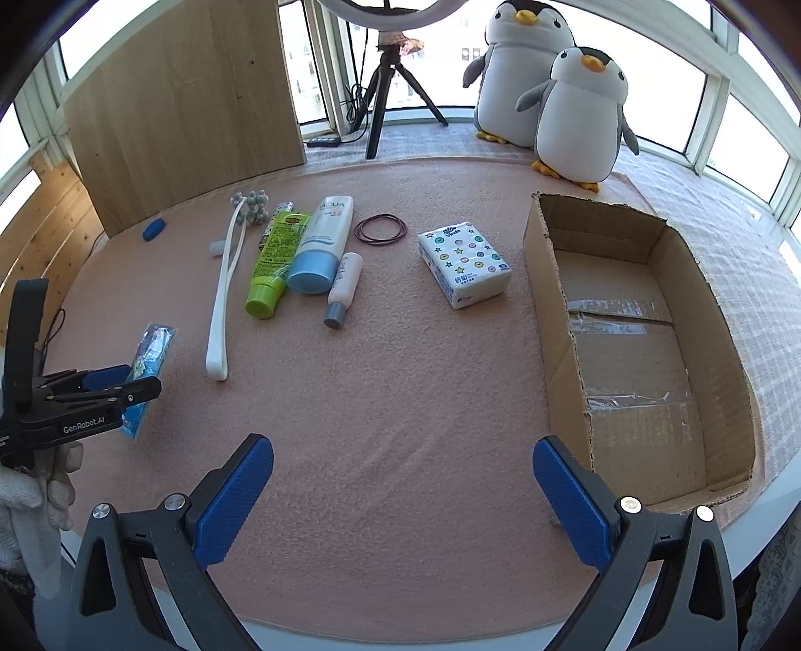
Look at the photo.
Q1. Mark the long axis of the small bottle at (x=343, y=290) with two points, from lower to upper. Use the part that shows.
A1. (x=331, y=328) and (x=355, y=253)

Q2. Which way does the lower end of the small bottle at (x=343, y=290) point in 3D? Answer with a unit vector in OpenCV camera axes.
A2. [-0.18, 0.88, -0.45]

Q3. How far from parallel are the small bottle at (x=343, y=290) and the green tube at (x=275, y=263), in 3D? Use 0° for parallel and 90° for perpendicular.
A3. 18°.

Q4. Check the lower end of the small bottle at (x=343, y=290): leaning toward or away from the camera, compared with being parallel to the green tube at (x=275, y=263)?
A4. Away.

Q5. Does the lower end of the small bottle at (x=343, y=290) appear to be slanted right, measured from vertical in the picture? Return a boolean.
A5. False

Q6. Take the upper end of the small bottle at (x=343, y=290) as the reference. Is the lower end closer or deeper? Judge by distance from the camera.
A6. Closer.

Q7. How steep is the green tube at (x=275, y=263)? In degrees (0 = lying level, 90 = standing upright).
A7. 4°.

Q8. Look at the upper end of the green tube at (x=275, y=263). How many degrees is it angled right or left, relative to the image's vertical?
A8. Right by 18°.

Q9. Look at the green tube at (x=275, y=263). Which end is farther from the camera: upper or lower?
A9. Upper.

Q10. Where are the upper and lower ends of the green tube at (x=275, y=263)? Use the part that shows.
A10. (x=295, y=208) and (x=258, y=319)

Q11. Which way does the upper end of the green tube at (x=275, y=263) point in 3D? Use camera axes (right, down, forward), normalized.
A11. [-0.07, -0.78, 0.62]

